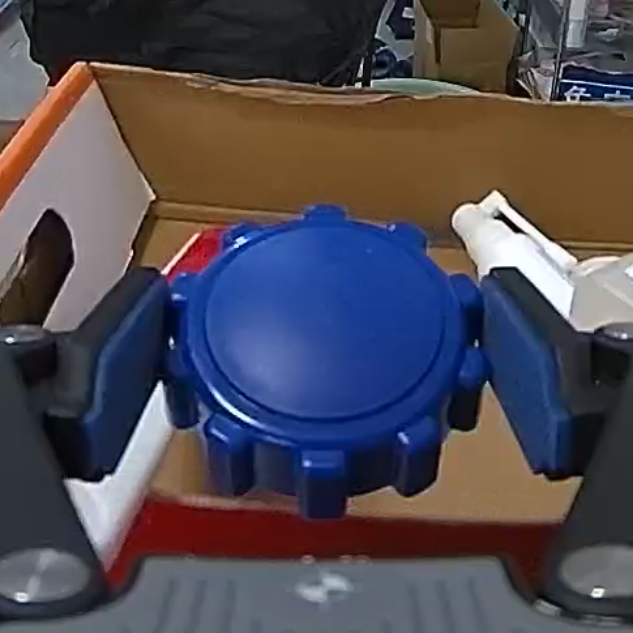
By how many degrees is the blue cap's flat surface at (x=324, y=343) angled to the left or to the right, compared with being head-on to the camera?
0 degrees
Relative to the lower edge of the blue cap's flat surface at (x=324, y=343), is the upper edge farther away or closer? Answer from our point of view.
farther away
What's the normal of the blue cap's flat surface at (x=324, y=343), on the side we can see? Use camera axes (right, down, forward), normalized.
x=-0.01, y=-0.49, z=-0.87
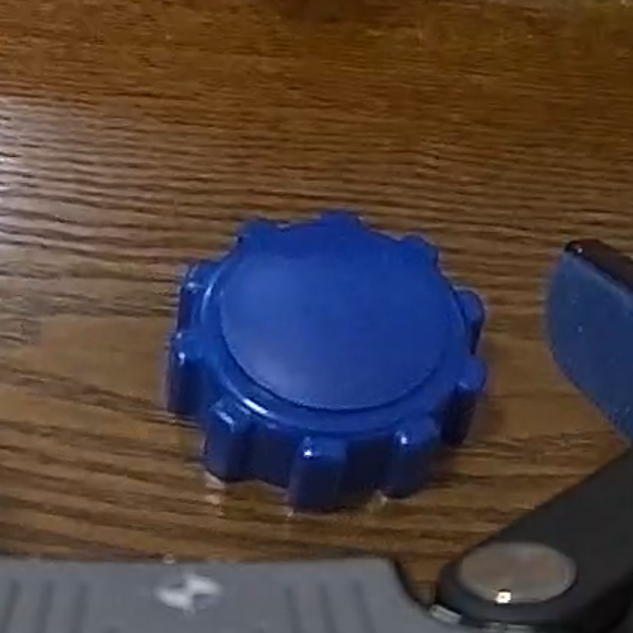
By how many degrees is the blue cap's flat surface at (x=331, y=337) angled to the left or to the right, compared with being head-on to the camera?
10 degrees right
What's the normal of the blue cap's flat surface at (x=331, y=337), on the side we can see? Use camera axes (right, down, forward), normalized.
x=0.13, y=-0.60, z=-0.79
